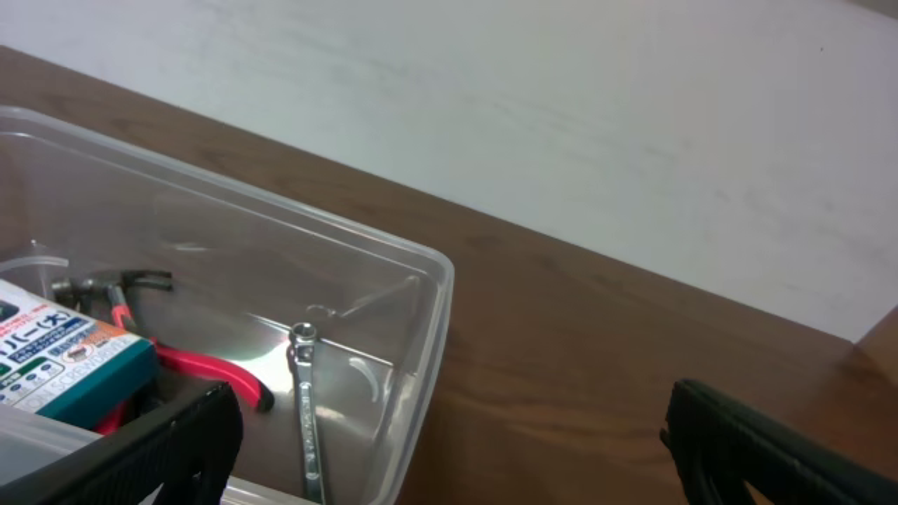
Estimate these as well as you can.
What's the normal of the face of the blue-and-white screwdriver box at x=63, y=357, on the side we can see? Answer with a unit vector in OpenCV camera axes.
[0.18, -0.82, -0.55]

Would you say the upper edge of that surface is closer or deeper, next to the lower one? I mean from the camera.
deeper

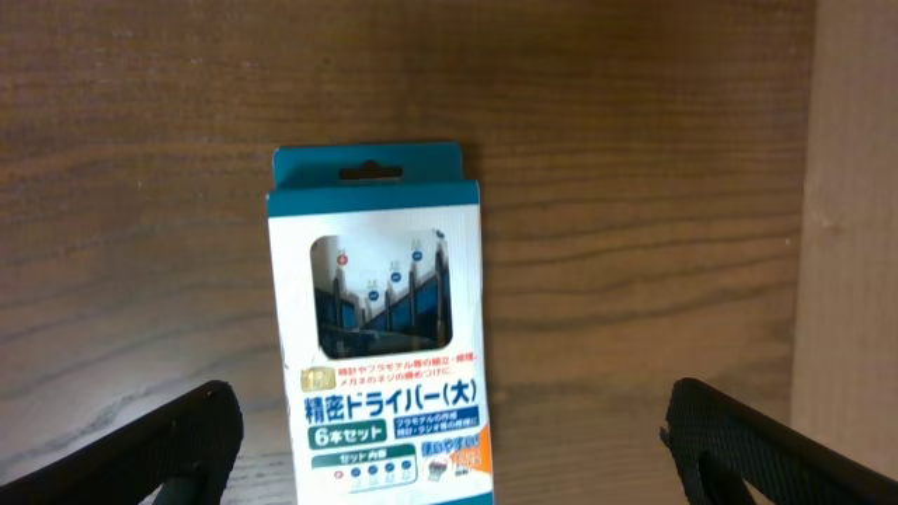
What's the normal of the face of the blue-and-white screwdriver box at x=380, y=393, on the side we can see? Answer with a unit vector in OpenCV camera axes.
[0.17, 0.09, -0.98]

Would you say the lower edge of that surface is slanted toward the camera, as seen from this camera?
no

